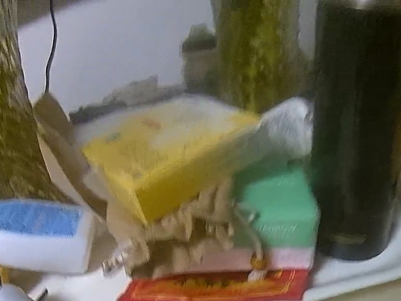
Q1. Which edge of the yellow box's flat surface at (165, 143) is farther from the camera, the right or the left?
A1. Left

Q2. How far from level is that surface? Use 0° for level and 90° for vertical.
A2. 6 degrees

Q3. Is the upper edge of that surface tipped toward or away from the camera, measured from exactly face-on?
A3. Away

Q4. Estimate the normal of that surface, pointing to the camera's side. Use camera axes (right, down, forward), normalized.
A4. x=-0.22, y=-0.86, z=-0.46

